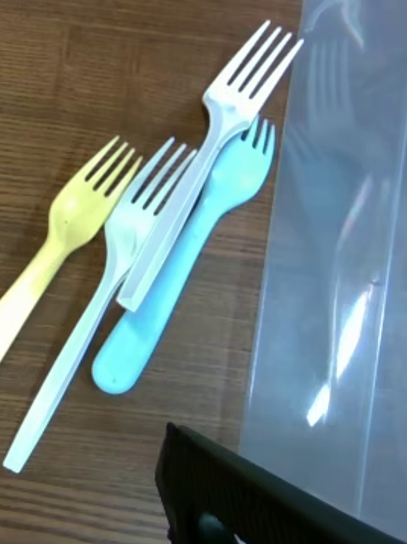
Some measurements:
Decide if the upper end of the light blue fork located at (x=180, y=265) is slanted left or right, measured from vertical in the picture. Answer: Right
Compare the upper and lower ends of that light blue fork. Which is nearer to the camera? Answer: The lower end
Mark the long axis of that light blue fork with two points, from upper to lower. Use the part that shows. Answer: (x=269, y=121) and (x=102, y=389)
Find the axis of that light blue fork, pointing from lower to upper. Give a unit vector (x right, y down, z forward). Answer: (0.45, -0.83, 0.32)
